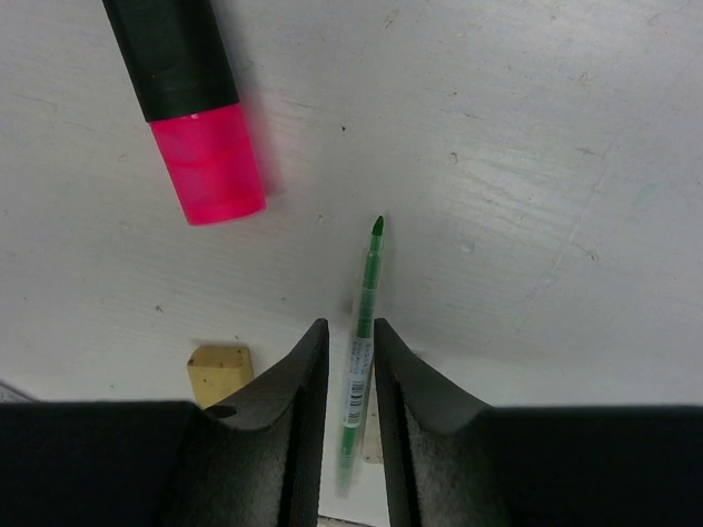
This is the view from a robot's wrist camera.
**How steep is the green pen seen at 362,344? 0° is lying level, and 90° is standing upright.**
3°

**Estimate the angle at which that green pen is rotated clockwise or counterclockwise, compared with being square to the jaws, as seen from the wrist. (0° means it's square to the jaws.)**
6° clockwise

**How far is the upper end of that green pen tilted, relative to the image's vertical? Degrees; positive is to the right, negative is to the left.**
7

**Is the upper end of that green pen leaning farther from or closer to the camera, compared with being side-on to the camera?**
closer to the camera

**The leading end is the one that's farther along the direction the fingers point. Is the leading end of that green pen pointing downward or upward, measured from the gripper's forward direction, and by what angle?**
67° upward

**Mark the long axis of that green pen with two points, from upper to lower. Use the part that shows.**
378,215 and 343,486

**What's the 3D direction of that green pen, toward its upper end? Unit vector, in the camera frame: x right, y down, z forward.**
[0.09, -0.89, -0.44]

